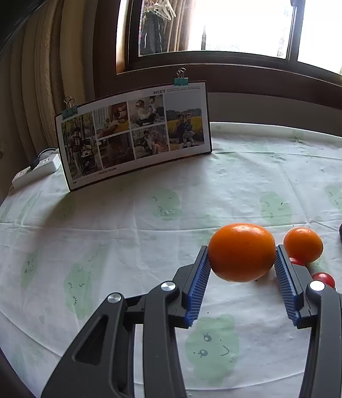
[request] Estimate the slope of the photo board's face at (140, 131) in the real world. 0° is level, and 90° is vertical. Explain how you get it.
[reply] Normal (right, down, forward): (0.18, 0.36, -0.92)
Up: (-0.16, -0.74, -0.65)
Result: 72°.
